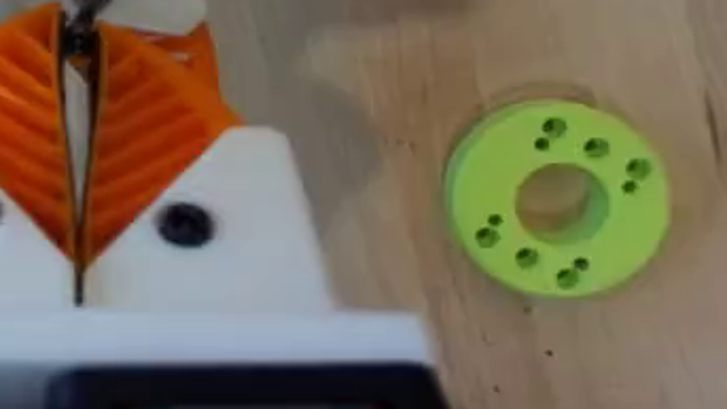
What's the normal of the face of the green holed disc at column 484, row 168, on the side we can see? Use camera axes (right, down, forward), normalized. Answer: [0.17, 0.27, -0.95]
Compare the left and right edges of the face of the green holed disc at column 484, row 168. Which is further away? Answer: right
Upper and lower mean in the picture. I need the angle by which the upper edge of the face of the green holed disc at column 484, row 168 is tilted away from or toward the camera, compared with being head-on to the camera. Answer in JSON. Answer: {"direction": "toward", "degrees": 13}
